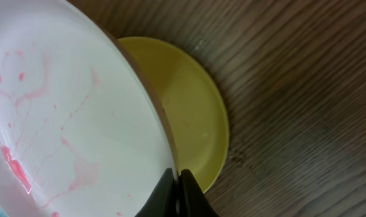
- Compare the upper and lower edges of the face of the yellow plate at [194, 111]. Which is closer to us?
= upper
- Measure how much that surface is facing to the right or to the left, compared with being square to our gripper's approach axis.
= 16° left
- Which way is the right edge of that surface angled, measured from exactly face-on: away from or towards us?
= towards
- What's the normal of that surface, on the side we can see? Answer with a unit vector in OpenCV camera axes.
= [-0.25, 0.21, -0.95]
